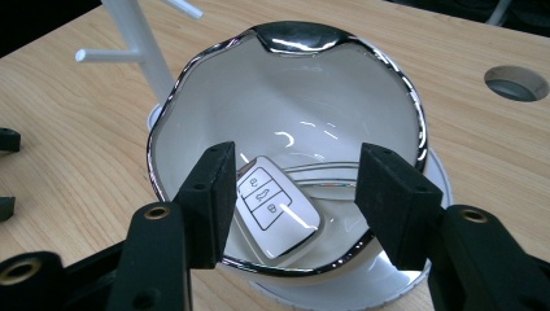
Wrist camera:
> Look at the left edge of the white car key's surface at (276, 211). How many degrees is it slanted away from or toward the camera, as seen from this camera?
12° away from the camera
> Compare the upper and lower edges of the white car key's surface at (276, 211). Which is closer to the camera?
the lower edge
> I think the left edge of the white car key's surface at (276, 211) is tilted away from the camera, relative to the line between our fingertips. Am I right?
yes
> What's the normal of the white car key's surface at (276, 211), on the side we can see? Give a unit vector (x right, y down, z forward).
(-0.19, -0.61, -0.77)
